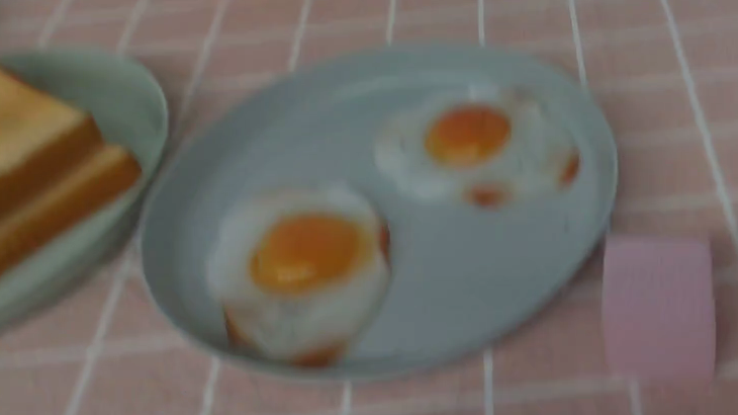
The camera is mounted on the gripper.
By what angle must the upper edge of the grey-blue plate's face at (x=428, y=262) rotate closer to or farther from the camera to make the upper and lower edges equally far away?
turn it 41° closer to the camera
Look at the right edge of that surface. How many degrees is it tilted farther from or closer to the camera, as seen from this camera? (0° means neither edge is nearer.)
12° closer to the camera
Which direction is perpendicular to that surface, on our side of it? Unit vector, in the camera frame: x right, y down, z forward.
(-0.19, -0.69, -0.69)
